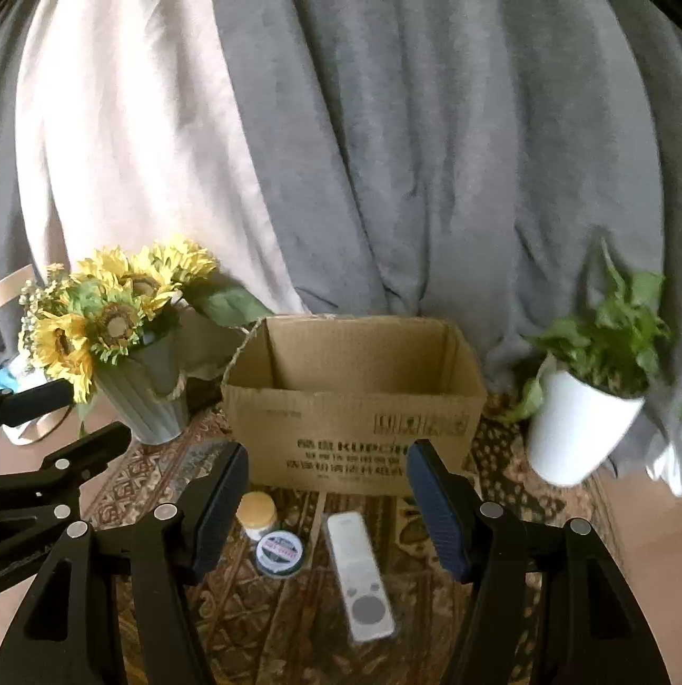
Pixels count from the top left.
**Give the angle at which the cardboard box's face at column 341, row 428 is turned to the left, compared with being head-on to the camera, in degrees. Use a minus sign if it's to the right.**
8

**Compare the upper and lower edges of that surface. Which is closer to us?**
the upper edge

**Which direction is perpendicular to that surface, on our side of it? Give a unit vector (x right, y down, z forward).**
[-0.10, 0.51, -0.85]

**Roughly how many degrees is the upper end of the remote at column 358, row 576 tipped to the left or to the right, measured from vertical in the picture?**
to the left by 17 deg

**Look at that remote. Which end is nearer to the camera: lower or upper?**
the lower end

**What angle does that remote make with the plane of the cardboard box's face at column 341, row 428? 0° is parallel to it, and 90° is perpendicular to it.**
70 deg

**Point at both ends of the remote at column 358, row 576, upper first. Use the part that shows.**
column 339, row 512 and column 378, row 639

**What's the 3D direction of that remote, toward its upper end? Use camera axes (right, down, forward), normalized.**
[-0.24, -0.49, 0.84]

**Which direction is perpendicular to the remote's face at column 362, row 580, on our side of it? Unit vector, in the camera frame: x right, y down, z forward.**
[-0.07, -0.85, -0.52]

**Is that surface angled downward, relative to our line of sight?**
no

